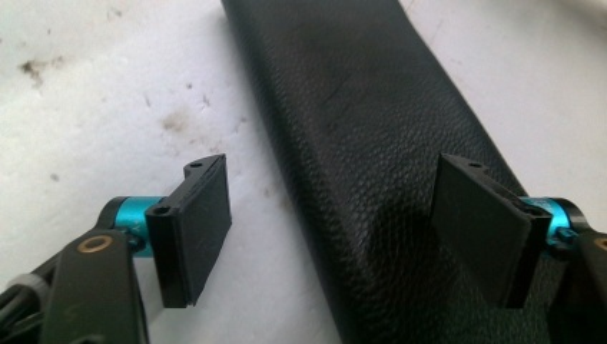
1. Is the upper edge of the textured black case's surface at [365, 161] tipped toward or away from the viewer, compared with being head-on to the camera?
away from the viewer
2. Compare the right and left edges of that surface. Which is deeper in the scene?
the right edge
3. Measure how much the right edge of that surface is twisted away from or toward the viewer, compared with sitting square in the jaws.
18° away from the viewer
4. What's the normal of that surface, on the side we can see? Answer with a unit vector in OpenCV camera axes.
x=0.30, y=-0.41, z=-0.86
